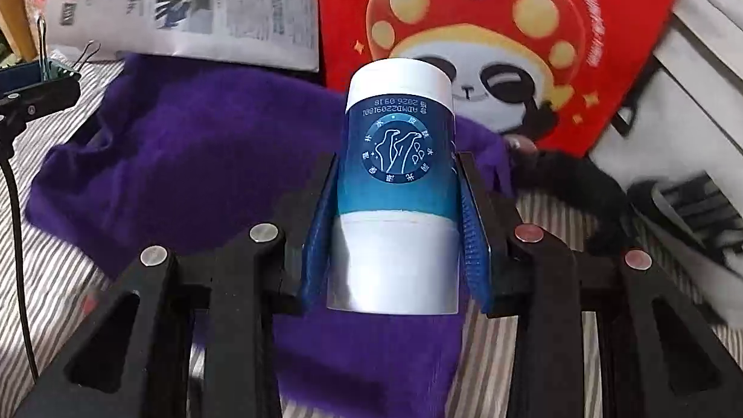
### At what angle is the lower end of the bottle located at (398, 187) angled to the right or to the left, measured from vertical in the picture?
5 degrees left

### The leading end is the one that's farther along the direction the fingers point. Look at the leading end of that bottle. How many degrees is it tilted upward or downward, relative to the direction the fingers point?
43 degrees up

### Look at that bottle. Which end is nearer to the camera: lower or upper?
Lower

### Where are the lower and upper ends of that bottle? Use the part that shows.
(388, 314) and (408, 58)

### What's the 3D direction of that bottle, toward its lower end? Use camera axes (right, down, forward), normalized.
x=-0.10, y=0.98, z=-0.17

